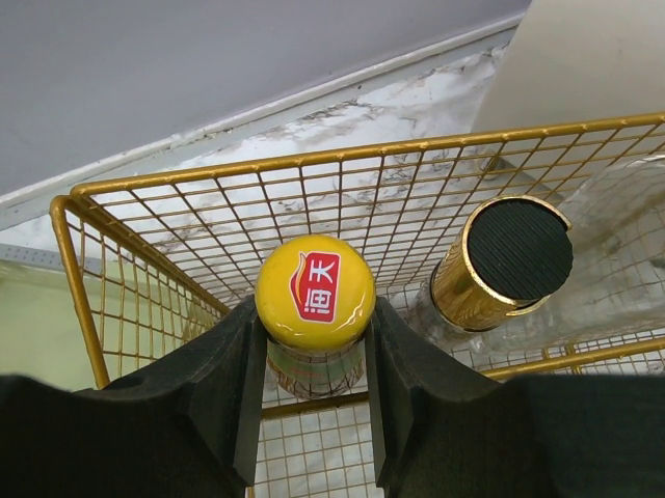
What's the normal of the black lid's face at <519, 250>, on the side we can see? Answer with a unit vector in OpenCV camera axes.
x=-0.07, y=-0.34, z=-0.94
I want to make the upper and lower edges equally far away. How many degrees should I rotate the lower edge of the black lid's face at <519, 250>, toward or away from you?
Turn it 21° away from me
